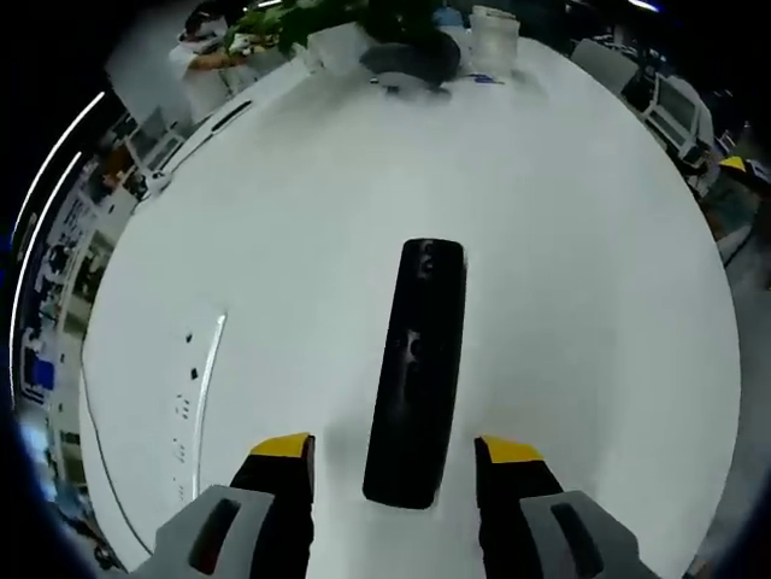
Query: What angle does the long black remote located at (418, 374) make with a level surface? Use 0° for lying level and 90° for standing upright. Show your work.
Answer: Ends: lower (399, 507); upper (432, 239)
Axis, upper to lower (right, down, forward): x=-0.15, y=0.91, z=-0.38
Up: x=-0.18, y=-0.40, z=-0.90
Result: 0 degrees
